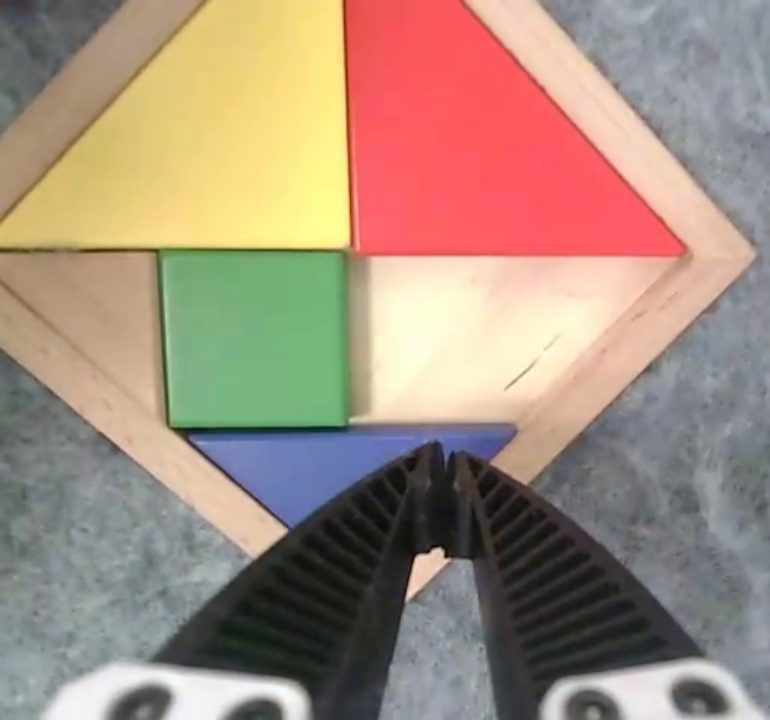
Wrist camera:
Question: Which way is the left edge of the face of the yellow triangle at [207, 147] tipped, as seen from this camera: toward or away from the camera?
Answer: away from the camera

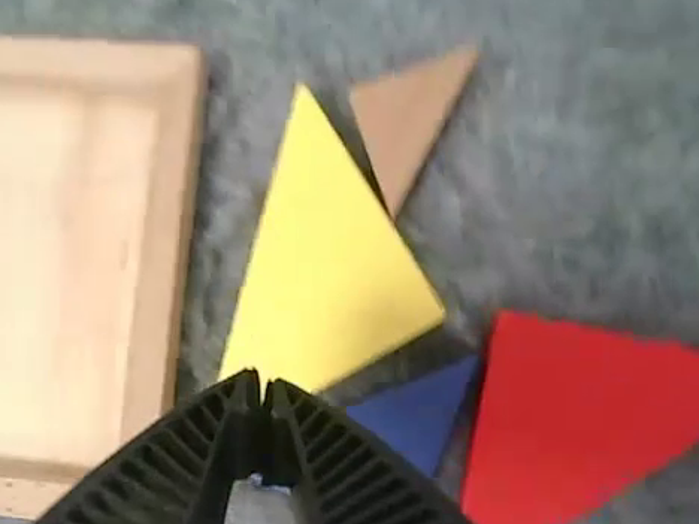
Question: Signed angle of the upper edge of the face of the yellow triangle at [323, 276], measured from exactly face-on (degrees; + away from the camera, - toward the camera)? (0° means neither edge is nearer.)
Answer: 7

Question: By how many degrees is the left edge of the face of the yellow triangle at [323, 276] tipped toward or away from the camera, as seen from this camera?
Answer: 8 degrees away from the camera

